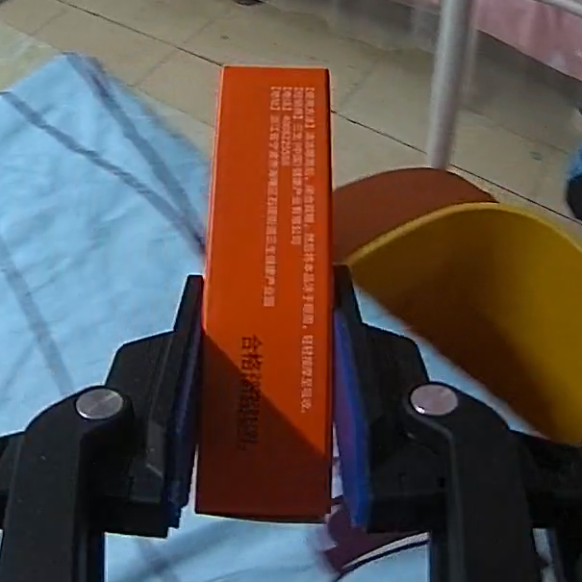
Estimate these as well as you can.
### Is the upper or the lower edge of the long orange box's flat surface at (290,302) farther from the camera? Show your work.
Normal (right, down, forward): (0.01, -0.23, -0.97)
Result: the upper edge

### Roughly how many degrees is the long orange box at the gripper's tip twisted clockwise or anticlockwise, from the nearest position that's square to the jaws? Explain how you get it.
Ends: upper (276,65); lower (260,522)
Axis, lower to upper (right, down, forward): (0.02, -0.97, 0.23)
Fingers: (-0.05, -0.49, 0.87)
Result: 3° clockwise

